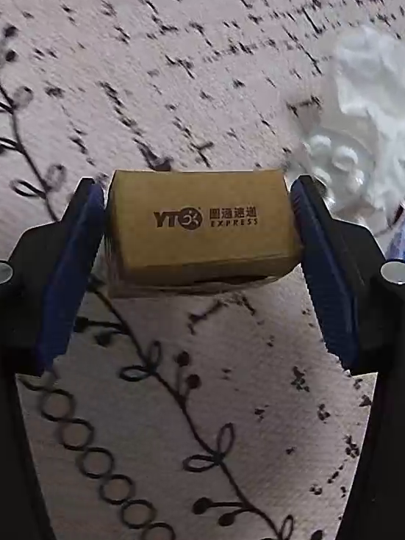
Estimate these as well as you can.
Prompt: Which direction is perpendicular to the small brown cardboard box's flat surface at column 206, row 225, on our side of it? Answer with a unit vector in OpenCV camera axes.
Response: x=0.26, y=-0.18, z=-0.95

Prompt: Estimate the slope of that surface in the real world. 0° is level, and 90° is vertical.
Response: 12°

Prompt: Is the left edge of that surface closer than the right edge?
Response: Yes

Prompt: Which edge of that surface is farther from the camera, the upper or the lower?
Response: Upper

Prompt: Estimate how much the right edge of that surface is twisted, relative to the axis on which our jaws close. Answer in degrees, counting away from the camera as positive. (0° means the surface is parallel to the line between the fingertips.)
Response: 13

